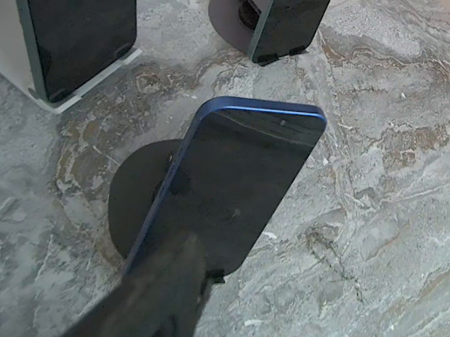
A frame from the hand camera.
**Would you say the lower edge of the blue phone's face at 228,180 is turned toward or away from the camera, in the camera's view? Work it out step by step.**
Normal (right, down, forward): (0.16, 0.79, -0.59)
Result: Away.

